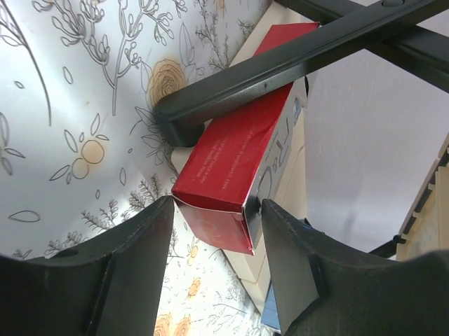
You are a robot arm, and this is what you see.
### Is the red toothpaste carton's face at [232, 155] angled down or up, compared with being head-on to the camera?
Up

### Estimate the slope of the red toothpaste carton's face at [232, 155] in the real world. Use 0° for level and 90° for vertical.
88°

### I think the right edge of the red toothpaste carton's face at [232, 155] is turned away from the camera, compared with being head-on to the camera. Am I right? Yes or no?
No

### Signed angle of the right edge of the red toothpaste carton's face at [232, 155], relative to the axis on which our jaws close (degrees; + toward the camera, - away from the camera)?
13

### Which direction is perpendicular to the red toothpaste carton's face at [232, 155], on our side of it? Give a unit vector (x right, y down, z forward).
[-0.21, -0.63, -0.75]

